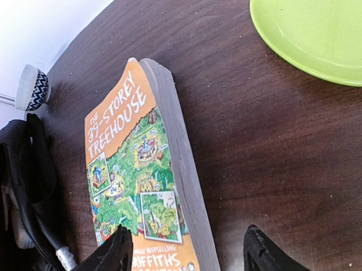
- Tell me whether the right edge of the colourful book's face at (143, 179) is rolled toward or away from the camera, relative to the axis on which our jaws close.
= Toward
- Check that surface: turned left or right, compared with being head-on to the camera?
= Left
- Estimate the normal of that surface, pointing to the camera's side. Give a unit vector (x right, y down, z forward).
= [-0.60, -0.12, -0.79]
